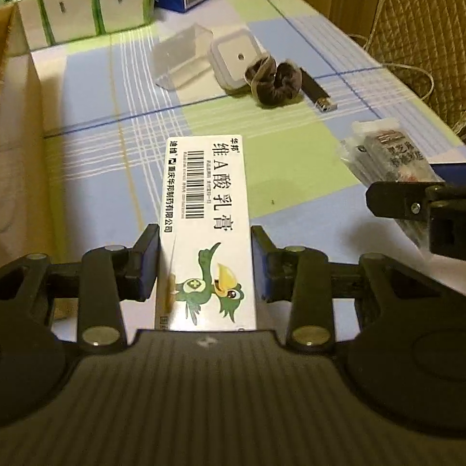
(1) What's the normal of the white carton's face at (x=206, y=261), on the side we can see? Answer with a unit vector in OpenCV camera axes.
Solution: x=0.00, y=-0.40, z=-0.92
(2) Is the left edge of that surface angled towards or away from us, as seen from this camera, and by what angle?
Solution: away by 4°
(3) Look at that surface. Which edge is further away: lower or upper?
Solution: upper
